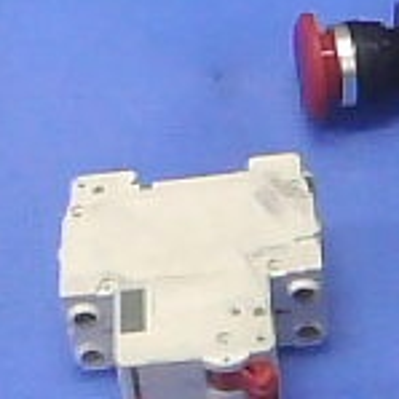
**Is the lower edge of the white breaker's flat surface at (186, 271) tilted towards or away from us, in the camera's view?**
towards

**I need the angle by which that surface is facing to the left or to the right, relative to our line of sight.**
6 deg left

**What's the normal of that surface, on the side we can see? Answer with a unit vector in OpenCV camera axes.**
(-0.07, -0.62, -0.78)

